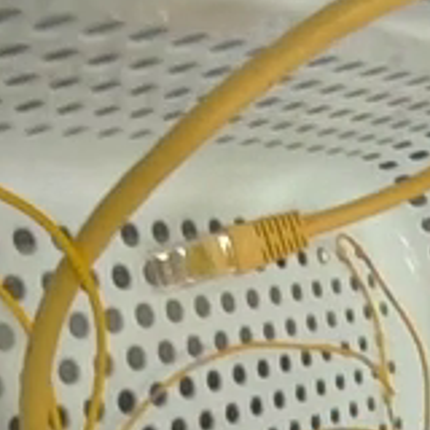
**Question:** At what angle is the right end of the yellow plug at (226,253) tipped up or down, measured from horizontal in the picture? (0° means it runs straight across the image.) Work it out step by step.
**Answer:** Ends: right (306,231); left (145,275)
Result: 15° up

